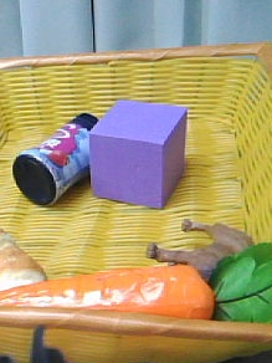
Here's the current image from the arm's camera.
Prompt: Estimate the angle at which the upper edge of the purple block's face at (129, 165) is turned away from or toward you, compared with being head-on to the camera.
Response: Toward me by 32°.

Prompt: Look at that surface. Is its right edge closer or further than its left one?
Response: Closer.

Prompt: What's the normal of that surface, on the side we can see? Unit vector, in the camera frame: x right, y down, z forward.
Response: x=-0.35, y=0.51, z=-0.79

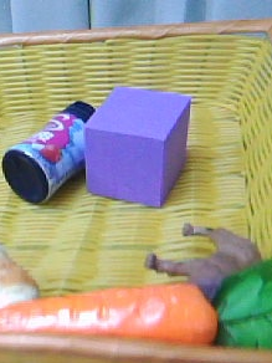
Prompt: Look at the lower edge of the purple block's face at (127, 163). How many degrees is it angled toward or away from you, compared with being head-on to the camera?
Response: Away from me by 35°.

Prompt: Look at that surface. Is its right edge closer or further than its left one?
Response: Closer.

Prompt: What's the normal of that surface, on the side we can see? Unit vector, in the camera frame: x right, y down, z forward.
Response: x=-0.34, y=0.56, z=-0.76

